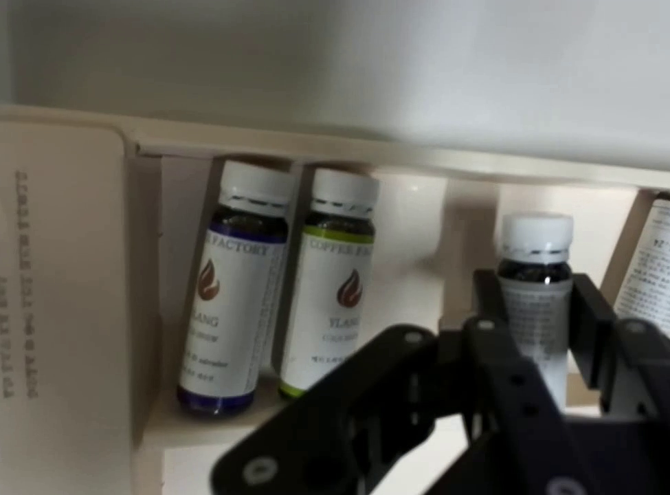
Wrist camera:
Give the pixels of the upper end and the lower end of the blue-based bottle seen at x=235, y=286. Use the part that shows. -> x=260, y=167 and x=209, y=414
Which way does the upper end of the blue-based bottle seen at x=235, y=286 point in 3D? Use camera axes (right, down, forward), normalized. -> (0.21, -0.97, -0.12)
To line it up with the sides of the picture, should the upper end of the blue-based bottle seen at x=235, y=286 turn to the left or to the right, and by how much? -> turn it left by 12 degrees
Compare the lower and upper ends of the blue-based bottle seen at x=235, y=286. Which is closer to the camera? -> upper
